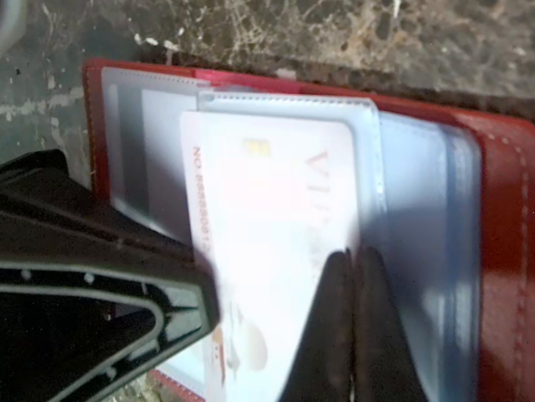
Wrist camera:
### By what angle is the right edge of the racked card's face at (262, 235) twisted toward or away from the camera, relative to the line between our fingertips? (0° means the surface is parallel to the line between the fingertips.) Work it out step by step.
Normal (right, down, forward): (-0.64, 0.39, -0.66)
Line between the fingertips: (0.98, 0.04, -0.17)
Result: Toward the camera by 31 deg

